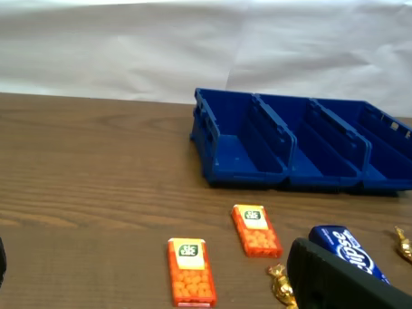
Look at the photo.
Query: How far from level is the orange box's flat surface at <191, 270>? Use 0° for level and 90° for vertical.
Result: 3°
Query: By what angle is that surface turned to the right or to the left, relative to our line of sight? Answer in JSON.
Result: {"direction": "right", "degrees": 11}
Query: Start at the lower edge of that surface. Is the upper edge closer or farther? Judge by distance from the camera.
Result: farther
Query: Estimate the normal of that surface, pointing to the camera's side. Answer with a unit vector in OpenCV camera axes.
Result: x=0.17, y=-0.80, z=-0.57
